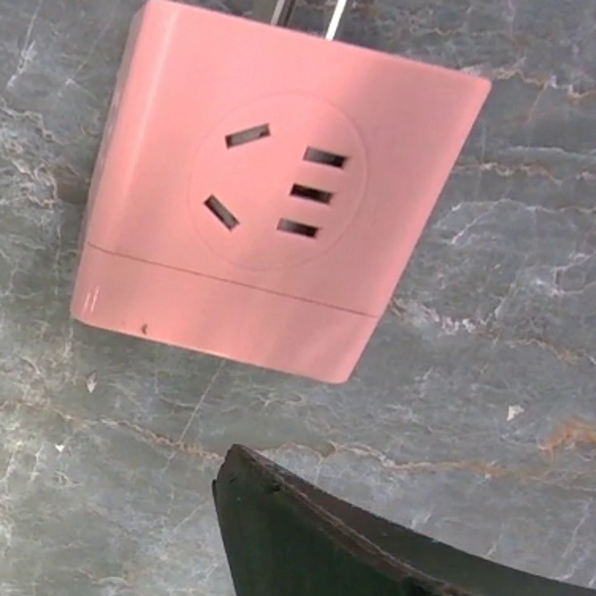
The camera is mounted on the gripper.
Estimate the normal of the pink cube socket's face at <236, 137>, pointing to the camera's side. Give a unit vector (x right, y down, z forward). (0.25, 0.32, -0.91)
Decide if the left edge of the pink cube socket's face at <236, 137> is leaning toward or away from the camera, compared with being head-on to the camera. toward
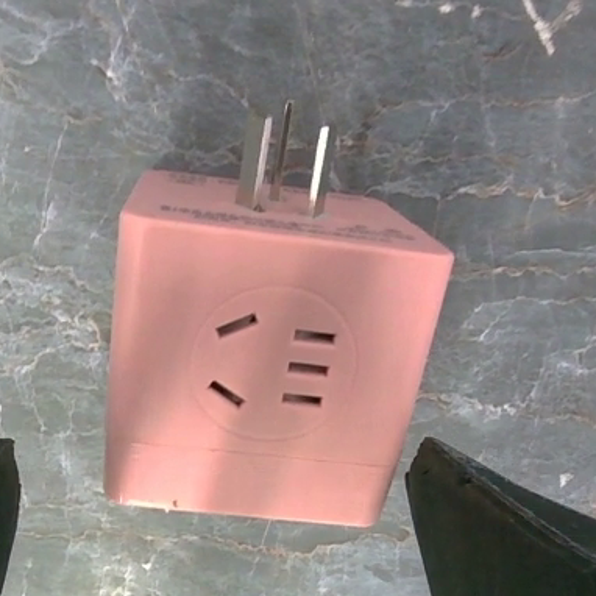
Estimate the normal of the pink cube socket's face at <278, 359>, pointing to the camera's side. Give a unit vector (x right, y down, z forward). (0.13, 0.29, -0.95)
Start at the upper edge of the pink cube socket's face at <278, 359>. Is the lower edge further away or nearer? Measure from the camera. further away
